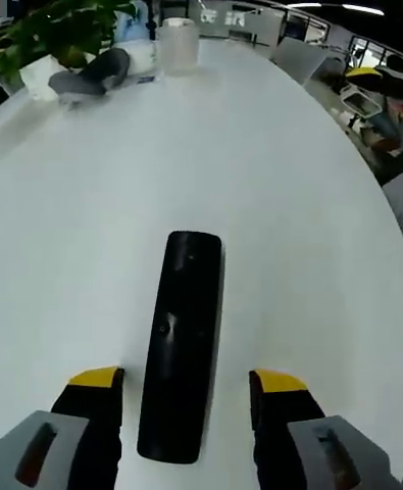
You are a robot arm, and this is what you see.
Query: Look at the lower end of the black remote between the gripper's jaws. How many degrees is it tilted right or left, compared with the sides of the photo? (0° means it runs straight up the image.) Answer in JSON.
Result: {"direction": "left", "degrees": 7}
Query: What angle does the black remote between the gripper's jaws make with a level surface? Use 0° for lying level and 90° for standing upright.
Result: 6°
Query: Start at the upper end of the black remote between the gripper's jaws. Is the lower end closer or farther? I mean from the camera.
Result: closer
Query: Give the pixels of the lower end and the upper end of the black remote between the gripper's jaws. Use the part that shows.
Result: (167, 462) and (194, 231)
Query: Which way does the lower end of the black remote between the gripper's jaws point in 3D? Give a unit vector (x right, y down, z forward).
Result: [-0.07, 0.82, -0.56]
